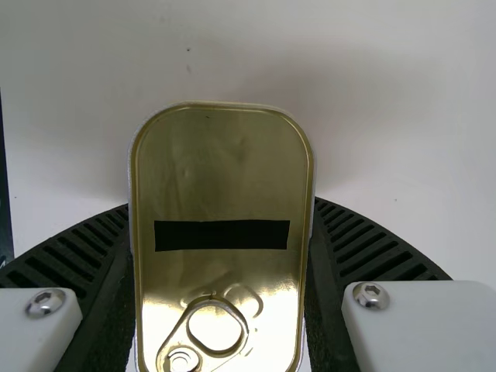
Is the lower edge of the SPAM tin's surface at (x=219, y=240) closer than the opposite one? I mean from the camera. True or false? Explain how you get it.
Normal (right, down, forward): x=0.10, y=0.10, z=-0.99
Result: False.
